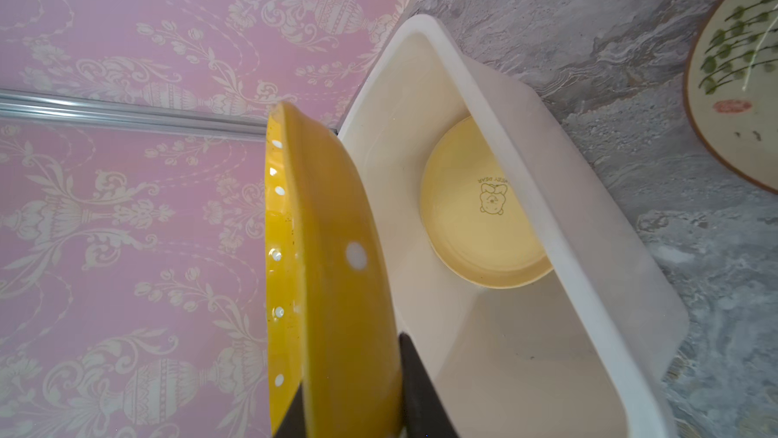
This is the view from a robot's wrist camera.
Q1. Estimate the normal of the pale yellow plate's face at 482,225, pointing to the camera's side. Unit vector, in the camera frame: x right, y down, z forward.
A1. x=-0.70, y=-0.02, z=-0.72

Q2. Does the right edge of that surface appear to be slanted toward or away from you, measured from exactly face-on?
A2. toward

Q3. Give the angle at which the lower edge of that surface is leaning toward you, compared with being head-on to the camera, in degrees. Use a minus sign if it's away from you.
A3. 0

